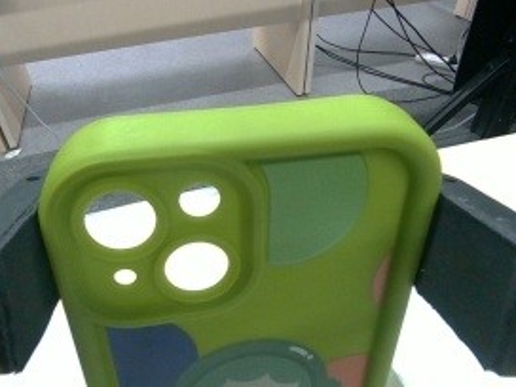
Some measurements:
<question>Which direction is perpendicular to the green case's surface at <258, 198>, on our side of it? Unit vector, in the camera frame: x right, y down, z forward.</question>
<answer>(0.20, 0.47, -0.86)</answer>
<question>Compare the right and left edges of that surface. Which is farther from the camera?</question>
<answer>Right</answer>
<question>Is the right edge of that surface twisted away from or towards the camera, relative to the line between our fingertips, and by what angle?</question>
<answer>5 deg away</answer>
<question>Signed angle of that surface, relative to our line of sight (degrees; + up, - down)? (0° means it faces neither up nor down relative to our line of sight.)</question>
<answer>-29</answer>
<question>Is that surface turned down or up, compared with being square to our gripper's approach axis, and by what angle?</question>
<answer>6 deg down</answer>
